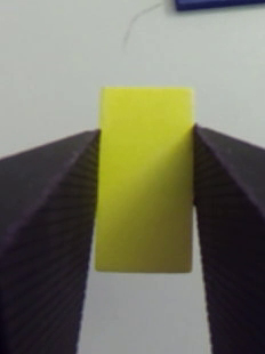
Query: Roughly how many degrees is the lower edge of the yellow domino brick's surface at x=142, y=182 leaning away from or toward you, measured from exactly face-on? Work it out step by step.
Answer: Normal (right, down, forward): [-0.01, 0.04, -1.00]
Result: 3 degrees away from me.
